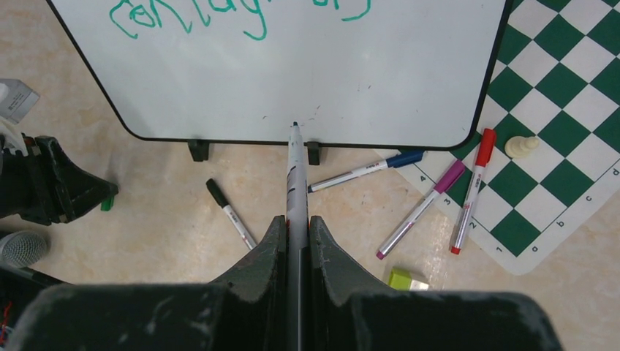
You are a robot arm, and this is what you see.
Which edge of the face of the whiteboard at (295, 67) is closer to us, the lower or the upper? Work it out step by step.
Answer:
Normal (right, down, forward): [-0.20, 0.69, -0.69]
Result: upper
